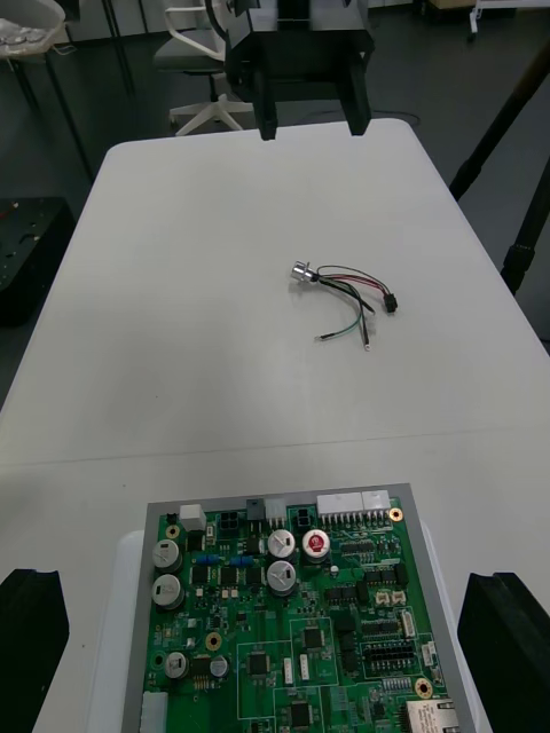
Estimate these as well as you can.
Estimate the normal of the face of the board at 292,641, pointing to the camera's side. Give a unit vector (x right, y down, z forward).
[-0.07, -0.61, -0.79]
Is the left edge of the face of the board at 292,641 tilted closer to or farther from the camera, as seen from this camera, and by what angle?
2° farther
